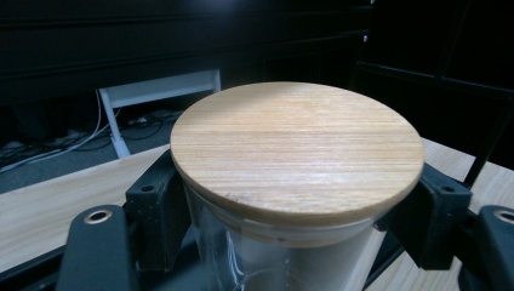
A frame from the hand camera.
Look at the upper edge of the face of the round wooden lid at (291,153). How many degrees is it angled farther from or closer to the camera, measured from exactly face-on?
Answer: farther by 53 degrees
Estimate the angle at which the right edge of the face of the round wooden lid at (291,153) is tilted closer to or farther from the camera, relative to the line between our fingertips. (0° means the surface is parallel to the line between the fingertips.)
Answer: farther by 1 degree
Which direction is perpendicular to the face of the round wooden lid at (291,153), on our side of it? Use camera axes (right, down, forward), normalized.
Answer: (0.01, -0.81, -0.58)
